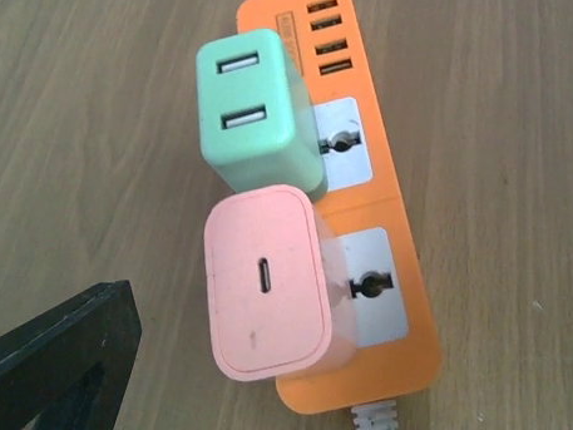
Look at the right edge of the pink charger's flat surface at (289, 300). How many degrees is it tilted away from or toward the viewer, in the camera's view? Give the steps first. Normal (right, down, forward): x=-0.24, y=-0.27, z=-0.93
Result: 14° toward.
